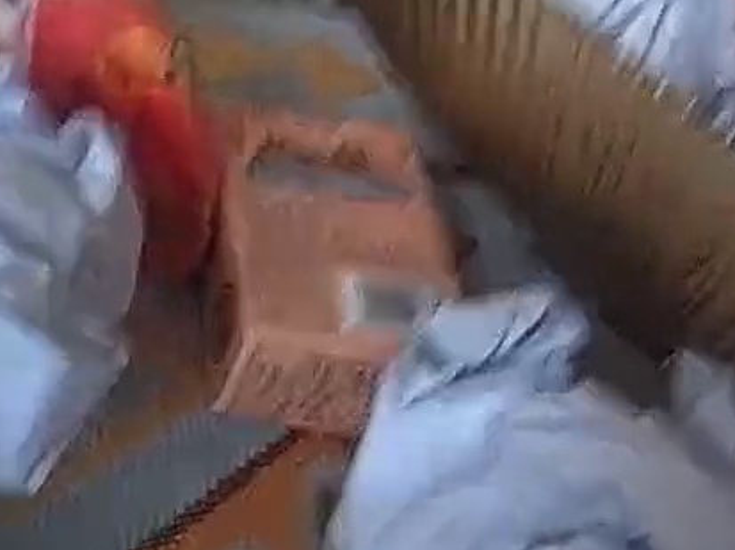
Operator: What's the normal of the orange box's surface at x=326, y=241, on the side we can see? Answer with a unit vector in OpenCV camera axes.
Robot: (0.34, -0.69, -0.64)
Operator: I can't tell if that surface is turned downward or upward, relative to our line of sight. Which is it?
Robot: Upward.
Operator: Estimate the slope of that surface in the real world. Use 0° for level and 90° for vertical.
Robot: 2 degrees.
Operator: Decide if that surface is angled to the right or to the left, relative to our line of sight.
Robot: To the right.
